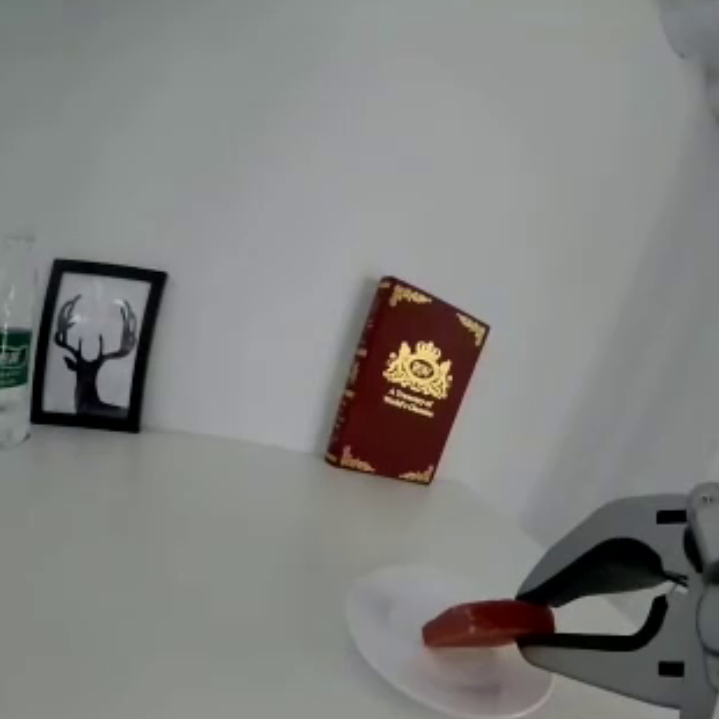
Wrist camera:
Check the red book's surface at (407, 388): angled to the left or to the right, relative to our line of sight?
Right

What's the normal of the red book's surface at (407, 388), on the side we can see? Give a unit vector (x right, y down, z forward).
[0.23, 0.05, -0.97]

